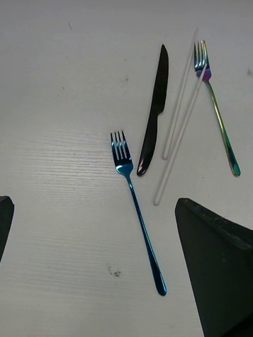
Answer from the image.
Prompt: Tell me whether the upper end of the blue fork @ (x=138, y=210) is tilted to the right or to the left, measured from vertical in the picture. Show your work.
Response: Ends: upper (x=114, y=132); lower (x=163, y=295)
Result: to the left

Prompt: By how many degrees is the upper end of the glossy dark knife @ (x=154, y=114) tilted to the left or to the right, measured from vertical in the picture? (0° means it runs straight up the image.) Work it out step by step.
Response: Ends: upper (x=168, y=45); lower (x=142, y=176)
Result: to the right by 11 deg

